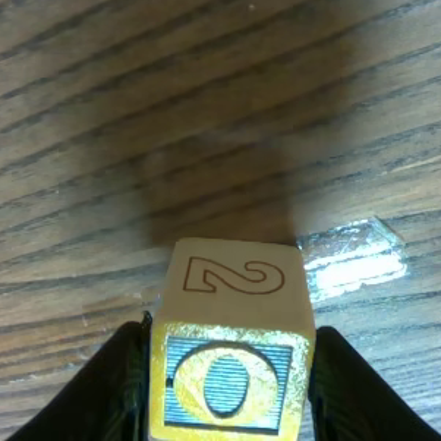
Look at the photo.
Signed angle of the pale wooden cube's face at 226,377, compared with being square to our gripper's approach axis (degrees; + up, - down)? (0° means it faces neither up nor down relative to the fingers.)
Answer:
8
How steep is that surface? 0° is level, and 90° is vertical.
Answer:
6 degrees
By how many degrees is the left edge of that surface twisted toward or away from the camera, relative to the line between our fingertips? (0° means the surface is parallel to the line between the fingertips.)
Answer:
Away from the camera by 2 degrees
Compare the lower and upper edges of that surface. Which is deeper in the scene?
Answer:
The lower edge
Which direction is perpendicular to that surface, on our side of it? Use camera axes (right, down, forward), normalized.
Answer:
x=-0.08, y=0.38, z=-0.92
